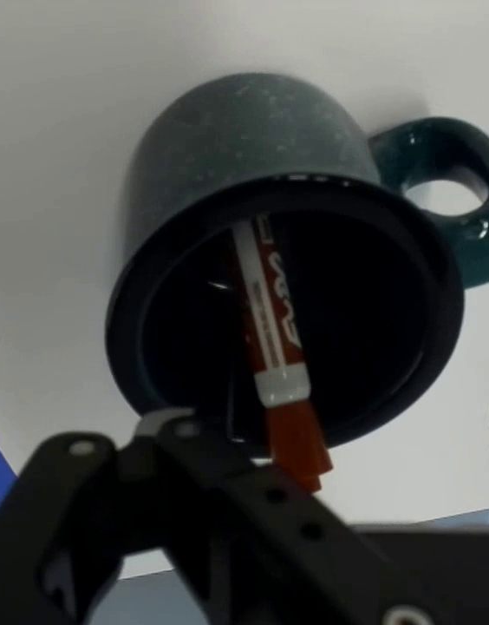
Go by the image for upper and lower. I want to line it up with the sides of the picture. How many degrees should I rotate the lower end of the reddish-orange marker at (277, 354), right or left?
Turn it left by 12°
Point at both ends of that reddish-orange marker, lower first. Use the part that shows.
(306, 494) and (248, 218)
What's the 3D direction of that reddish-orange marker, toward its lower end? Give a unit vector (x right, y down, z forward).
x=0.20, y=0.97, z=-0.10
